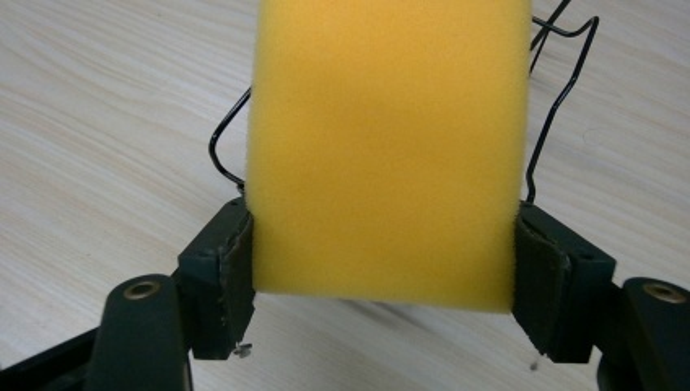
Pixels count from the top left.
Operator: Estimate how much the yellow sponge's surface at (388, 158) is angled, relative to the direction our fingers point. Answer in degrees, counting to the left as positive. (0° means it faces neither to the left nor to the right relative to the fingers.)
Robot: 4
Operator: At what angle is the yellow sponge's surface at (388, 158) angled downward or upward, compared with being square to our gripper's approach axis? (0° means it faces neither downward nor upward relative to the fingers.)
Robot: 15 degrees upward
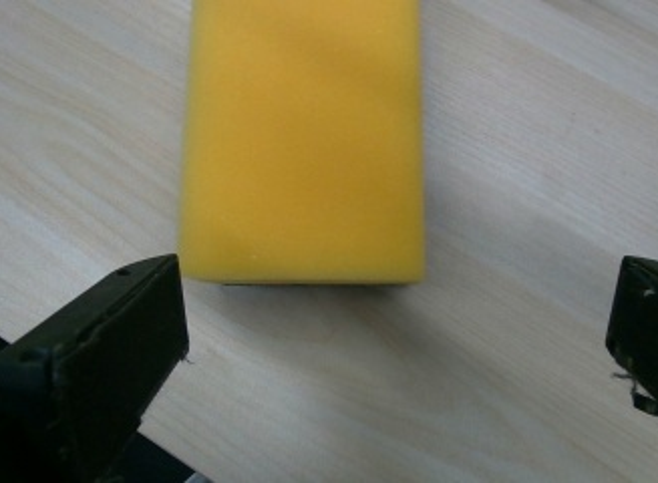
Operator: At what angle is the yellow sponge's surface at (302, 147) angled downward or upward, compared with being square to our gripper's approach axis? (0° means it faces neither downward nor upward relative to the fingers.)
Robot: 26 degrees upward
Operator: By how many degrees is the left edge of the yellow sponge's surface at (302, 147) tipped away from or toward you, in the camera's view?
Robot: 7 degrees away from me
